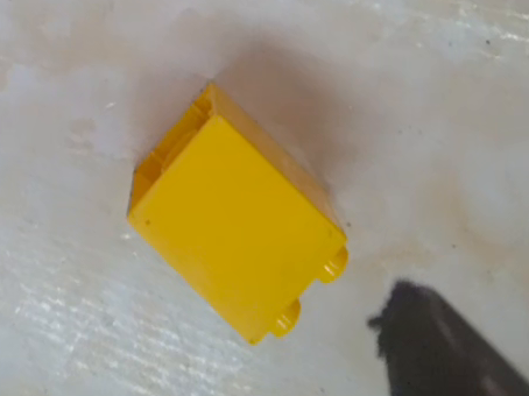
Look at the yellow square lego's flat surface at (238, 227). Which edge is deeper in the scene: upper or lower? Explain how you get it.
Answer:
Normal (right, down, forward): (0.08, 0.32, -0.94)
Result: Lower.
